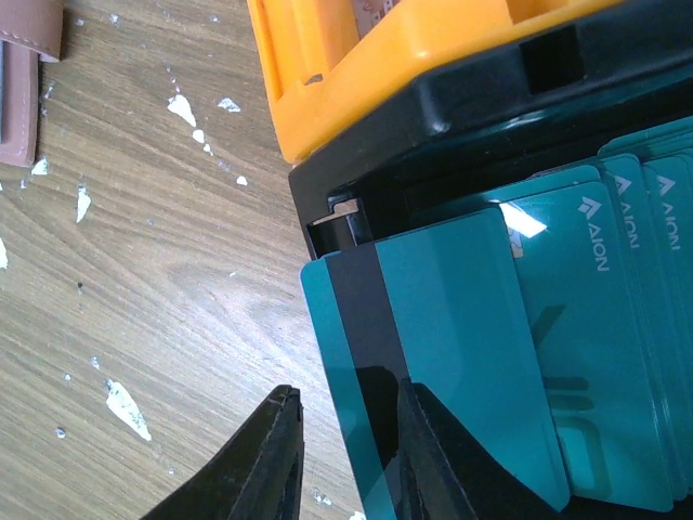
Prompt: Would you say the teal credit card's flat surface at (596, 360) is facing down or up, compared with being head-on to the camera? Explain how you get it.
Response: Normal (right, down, forward): (-0.28, 0.13, -0.95)
Result: down

